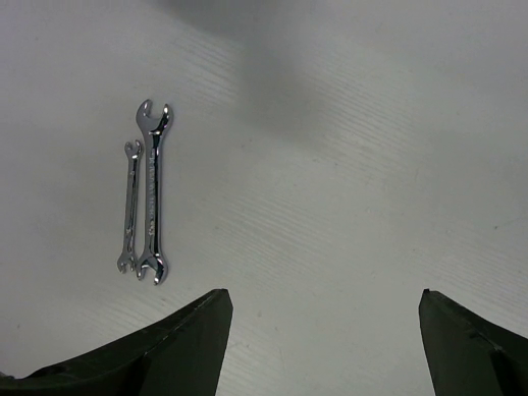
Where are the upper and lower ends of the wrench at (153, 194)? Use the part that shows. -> (153, 101) and (153, 284)
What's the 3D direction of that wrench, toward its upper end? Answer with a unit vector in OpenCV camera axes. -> (0.00, -0.99, 0.14)
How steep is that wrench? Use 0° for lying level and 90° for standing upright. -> 0 degrees
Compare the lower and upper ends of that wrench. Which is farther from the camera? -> the upper end
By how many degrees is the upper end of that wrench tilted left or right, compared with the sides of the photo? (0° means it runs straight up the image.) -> 0 degrees
